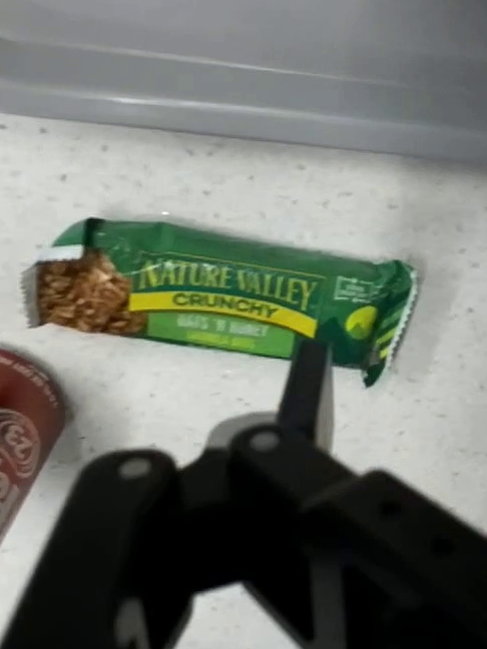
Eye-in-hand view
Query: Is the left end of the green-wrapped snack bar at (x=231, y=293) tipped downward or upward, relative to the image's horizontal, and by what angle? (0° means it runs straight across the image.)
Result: 8° up.
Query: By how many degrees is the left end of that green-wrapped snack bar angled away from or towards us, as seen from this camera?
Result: 3° away.
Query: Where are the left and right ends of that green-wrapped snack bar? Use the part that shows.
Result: (x=28, y=266) and (x=412, y=318)
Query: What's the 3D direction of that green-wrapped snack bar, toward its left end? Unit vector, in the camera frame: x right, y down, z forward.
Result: [-0.99, -0.13, 0.02]
